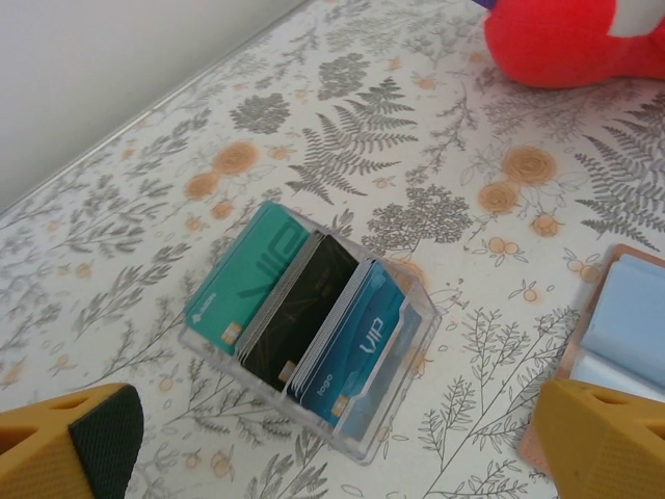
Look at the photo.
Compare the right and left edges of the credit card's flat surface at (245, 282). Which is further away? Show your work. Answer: Normal (right, down, forward): (0.46, -0.14, -0.87)
Result: The right edge.
